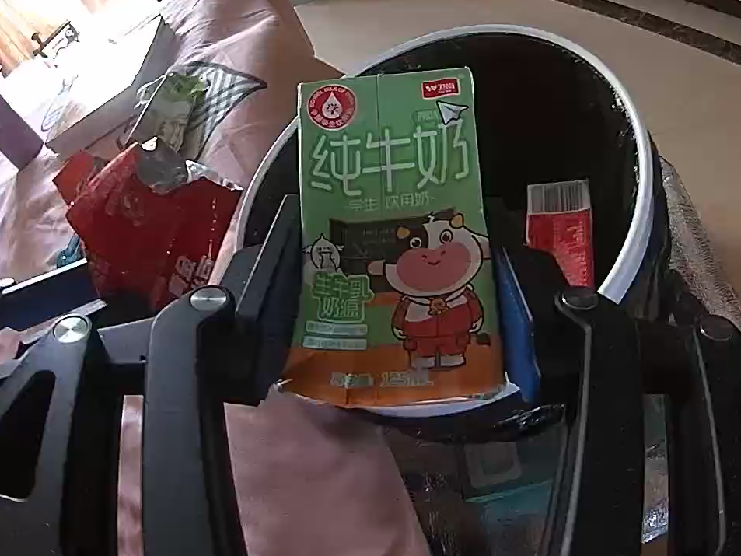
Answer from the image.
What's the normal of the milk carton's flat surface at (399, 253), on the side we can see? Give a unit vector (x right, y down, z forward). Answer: [-0.16, -0.21, -0.97]
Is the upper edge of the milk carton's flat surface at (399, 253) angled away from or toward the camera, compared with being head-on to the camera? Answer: Away
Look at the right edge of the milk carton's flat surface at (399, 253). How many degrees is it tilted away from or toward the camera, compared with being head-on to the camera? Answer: Toward by 6°
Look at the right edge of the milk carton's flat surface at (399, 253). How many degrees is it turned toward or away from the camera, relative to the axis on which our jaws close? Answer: Toward by 7°
